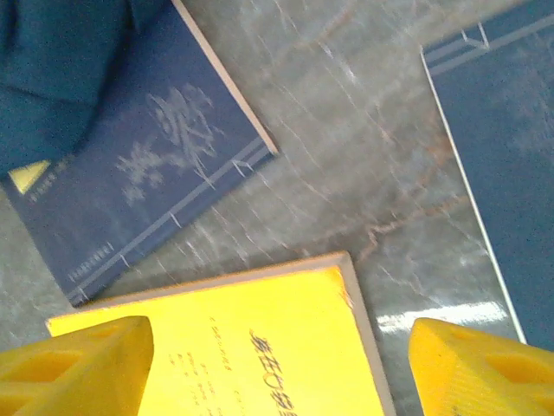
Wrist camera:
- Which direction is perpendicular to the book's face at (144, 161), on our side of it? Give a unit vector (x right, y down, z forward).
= x=-0.38, y=0.14, z=-0.91
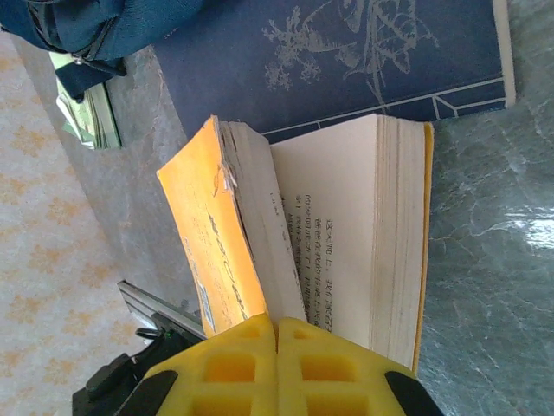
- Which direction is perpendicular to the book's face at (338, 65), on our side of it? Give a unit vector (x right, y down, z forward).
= x=-0.70, y=0.39, z=-0.59
